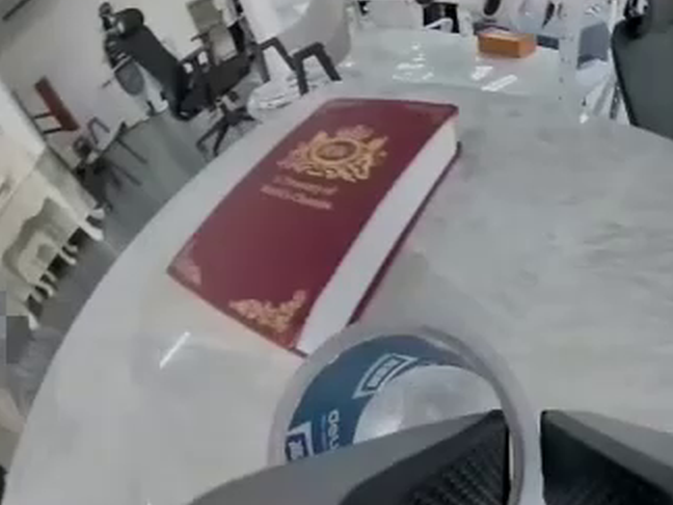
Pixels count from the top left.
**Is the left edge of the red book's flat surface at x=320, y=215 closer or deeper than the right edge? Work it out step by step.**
Normal (right, down, forward): x=-0.44, y=-0.56, z=-0.70
Result: deeper

